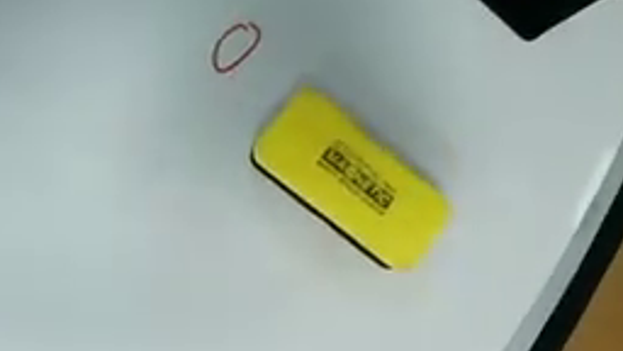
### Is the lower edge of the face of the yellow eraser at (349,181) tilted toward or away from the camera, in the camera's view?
toward

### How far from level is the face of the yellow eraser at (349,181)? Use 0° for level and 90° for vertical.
1°

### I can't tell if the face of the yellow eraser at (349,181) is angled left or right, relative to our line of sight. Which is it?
right

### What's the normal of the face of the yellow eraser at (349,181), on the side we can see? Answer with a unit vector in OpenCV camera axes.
x=0.18, y=-0.15, z=-0.97

